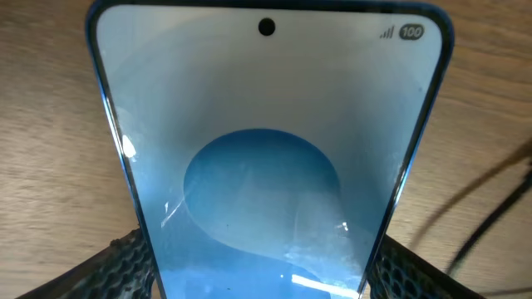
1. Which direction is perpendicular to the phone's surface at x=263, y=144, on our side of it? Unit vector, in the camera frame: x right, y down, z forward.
x=-0.04, y=0.46, z=-0.89
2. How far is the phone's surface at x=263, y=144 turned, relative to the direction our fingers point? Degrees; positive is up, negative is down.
-1
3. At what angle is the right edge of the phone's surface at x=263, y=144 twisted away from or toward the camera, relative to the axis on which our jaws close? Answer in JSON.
{"direction": "toward", "degrees": 2}
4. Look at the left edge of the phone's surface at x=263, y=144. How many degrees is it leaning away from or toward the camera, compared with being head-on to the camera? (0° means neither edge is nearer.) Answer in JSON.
{"direction": "away", "degrees": 3}
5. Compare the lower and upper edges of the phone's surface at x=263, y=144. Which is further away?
lower
